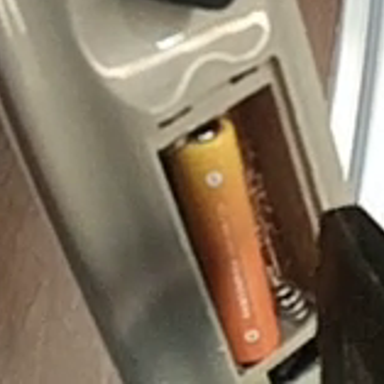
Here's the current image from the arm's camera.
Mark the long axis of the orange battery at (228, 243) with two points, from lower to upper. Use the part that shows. (261, 362) and (195, 126)
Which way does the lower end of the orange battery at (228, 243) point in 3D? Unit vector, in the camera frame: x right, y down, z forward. x=0.25, y=0.86, z=0.44
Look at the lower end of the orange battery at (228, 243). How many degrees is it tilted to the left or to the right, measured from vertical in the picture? 16° to the right
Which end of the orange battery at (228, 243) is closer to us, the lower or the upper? the upper end
